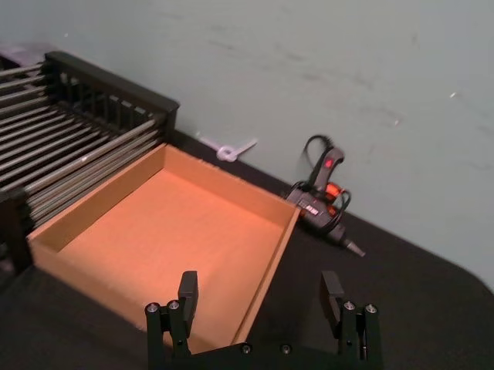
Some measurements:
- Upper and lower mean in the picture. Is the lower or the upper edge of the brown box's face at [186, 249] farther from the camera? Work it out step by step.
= Normal (right, down, forward): x=0.24, y=-0.76, z=-0.60
Result: the upper edge
